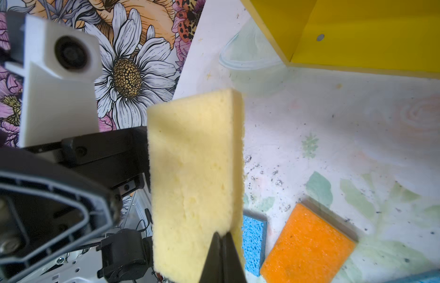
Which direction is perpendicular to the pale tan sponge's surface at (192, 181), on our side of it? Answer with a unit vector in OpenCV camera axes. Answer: [-0.48, -0.02, -0.88]
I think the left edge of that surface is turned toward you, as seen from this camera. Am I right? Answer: nope
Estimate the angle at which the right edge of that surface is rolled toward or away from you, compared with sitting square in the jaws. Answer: toward by 29°
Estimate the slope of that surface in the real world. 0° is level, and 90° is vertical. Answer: 18°
